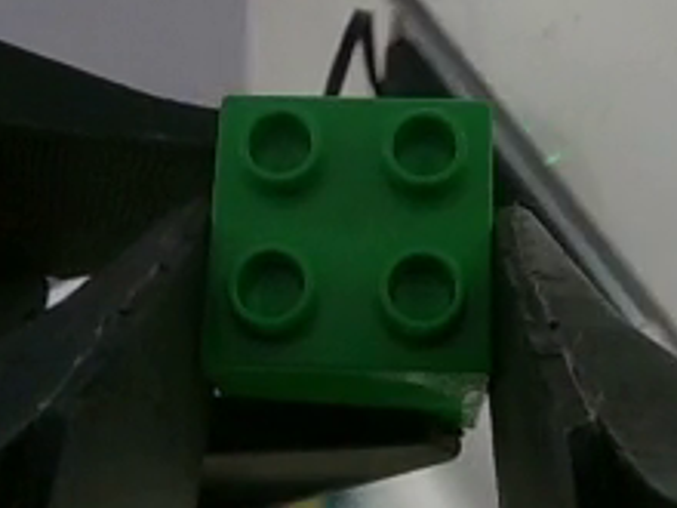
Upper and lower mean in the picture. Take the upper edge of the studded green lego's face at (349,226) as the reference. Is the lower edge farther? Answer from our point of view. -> No
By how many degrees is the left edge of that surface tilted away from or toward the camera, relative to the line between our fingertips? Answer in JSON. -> {"direction": "away", "degrees": 2}
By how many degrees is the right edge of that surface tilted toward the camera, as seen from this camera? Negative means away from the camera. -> 5
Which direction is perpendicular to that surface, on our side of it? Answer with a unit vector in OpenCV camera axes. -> x=-0.10, y=-0.20, z=-0.98
